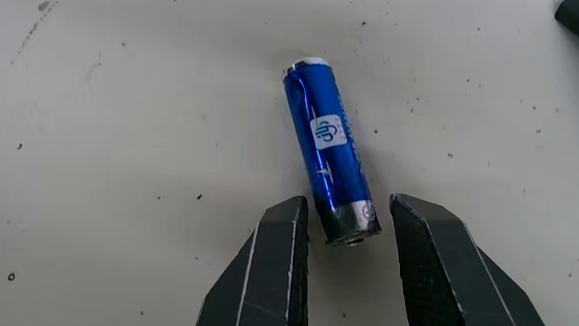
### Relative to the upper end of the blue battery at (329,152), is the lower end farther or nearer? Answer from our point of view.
Nearer

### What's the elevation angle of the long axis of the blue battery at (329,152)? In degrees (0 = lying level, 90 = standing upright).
6°

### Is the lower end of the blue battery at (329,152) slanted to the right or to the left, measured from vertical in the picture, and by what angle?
To the right by 16°

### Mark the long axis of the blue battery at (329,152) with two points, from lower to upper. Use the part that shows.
(356,244) and (301,59)

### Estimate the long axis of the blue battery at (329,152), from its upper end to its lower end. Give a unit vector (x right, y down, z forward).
[0.26, 0.94, -0.21]

